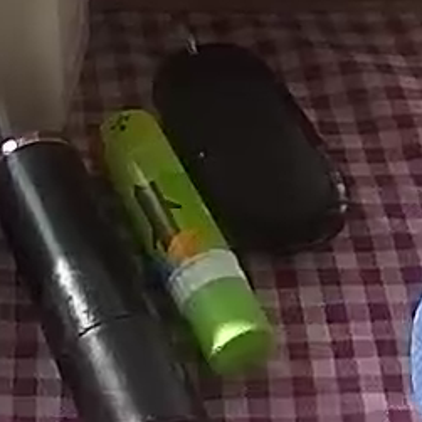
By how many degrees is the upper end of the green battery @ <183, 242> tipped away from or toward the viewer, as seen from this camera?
away by 35°
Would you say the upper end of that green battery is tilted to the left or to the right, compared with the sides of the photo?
left
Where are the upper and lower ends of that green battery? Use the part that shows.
<113, 110> and <253, 375>
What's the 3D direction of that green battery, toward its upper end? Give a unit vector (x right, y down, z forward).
[-0.40, -0.72, 0.57]
